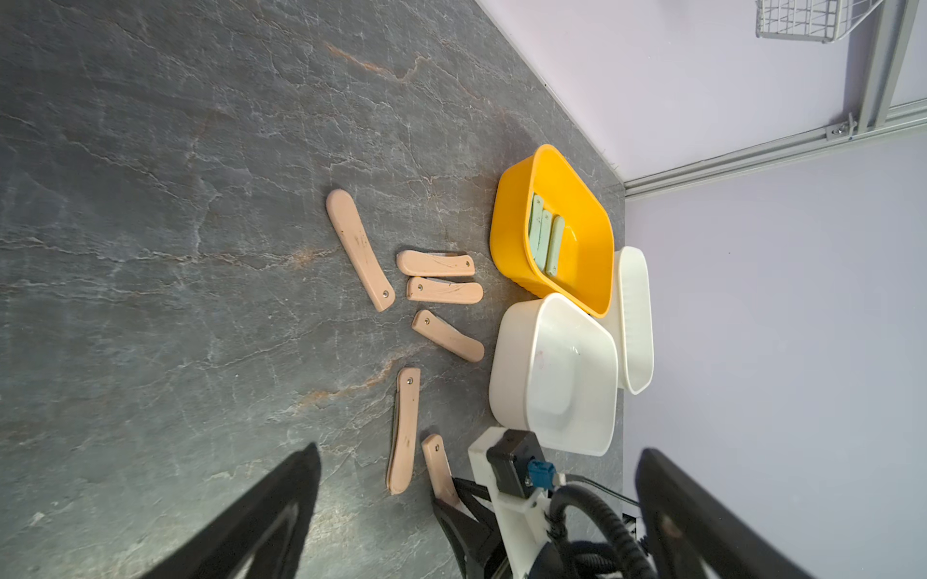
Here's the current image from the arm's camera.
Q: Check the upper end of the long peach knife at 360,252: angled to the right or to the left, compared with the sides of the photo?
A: Left.
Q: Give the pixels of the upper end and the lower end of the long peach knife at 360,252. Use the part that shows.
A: 331,191 and 387,308
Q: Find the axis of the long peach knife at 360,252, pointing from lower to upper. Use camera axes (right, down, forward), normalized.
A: (-0.36, -0.87, -0.33)
